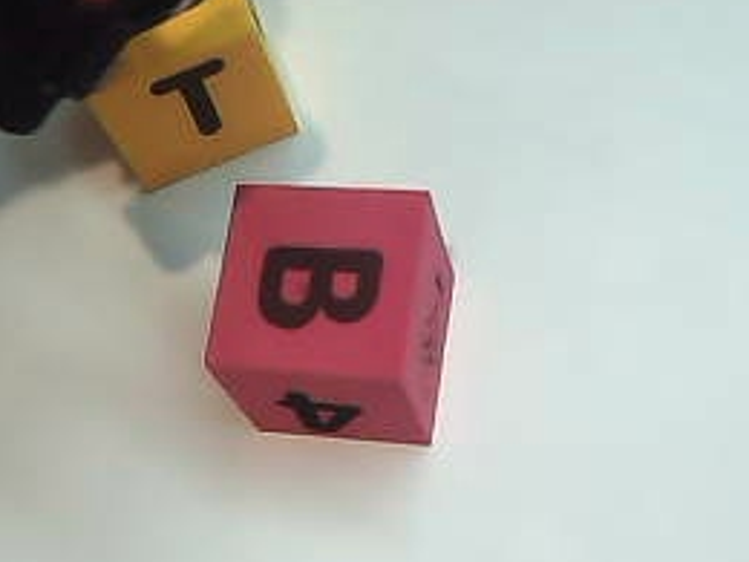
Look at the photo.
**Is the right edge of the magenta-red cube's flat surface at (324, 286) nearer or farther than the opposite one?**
nearer

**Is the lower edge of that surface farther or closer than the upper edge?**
closer

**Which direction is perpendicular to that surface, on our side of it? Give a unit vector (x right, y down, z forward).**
[-0.18, -0.43, -0.89]

